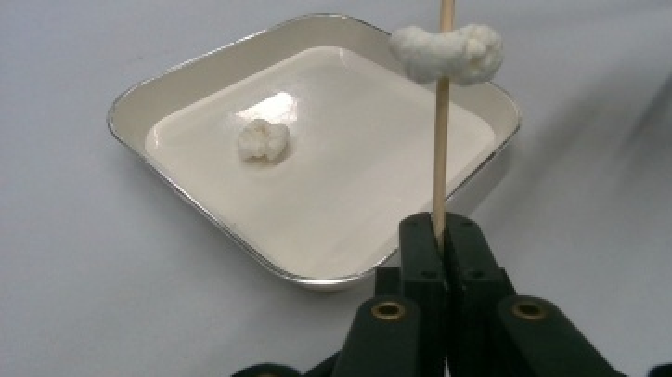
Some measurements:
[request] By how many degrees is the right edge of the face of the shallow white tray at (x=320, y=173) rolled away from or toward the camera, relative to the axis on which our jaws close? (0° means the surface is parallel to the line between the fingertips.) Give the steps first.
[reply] Normal (right, down, forward): (-0.02, -0.68, -0.73)
Line between the fingertips: (0.99, -0.01, -0.14)
Result: 5° away from the camera
